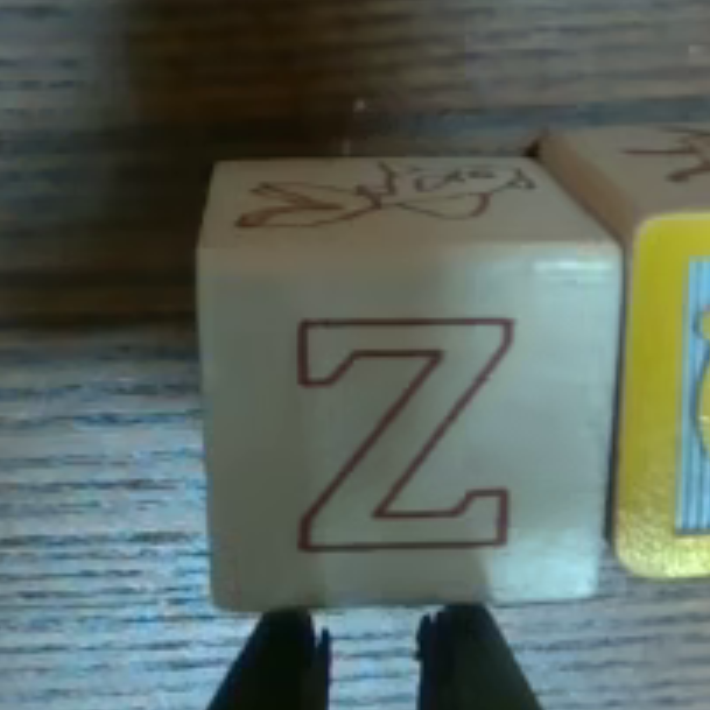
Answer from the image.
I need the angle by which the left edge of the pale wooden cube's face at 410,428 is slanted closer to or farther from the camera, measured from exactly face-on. 6 degrees closer to the camera
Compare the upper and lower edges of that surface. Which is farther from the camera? the lower edge
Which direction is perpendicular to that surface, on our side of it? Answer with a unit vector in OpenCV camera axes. (0.06, 0.34, -0.94)
